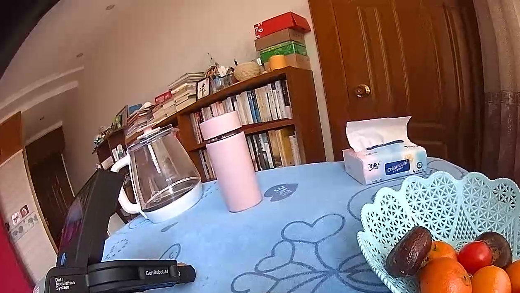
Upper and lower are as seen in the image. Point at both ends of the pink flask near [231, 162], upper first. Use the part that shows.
[219, 115] and [245, 209]
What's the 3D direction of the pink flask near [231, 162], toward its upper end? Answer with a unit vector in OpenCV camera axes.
(-0.25, -0.96, -0.15)
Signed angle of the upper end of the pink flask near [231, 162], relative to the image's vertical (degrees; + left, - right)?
16
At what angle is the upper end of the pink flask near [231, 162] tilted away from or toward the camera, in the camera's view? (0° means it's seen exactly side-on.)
10 degrees toward
